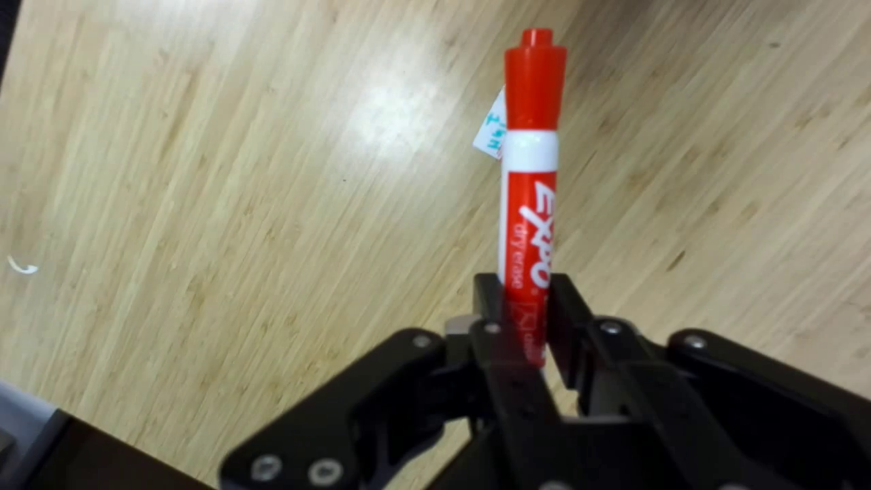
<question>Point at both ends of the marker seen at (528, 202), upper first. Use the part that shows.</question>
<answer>(532, 28) and (524, 365)</answer>
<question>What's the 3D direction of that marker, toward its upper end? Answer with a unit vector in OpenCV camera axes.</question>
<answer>[-0.02, -0.97, -0.23]</answer>
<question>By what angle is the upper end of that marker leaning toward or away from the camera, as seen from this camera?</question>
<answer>9 degrees toward</answer>
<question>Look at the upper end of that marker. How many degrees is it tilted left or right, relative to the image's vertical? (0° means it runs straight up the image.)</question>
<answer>1 degree right</answer>
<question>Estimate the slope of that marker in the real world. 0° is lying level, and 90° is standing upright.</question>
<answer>7 degrees</answer>
